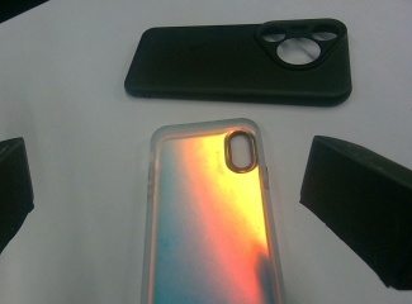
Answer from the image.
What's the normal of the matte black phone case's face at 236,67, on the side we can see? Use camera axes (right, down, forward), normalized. x=-0.08, y=-0.47, z=-0.88
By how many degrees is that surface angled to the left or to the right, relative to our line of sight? 2 degrees left
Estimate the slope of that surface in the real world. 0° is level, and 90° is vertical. 2 degrees
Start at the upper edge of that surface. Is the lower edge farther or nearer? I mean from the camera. Nearer
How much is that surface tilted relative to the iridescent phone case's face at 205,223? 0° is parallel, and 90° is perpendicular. 2 degrees
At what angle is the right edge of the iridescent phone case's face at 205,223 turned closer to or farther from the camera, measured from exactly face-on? 4 degrees closer
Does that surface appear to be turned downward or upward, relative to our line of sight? Up
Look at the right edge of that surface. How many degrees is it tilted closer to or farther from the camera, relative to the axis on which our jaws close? 15 degrees closer
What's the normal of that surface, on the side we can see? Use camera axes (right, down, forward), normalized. x=-0.07, y=-0.49, z=-0.87
